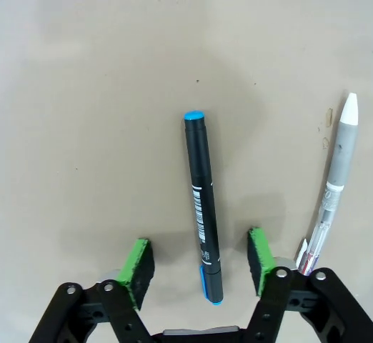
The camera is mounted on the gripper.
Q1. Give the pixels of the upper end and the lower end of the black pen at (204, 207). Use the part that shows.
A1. (193, 111) and (214, 303)

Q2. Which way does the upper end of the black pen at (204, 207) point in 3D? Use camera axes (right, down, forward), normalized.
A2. x=-0.13, y=-0.89, z=-0.43

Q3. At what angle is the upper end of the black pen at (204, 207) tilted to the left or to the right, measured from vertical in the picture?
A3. 6° left.

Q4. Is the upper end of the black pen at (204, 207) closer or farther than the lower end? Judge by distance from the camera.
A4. Closer.

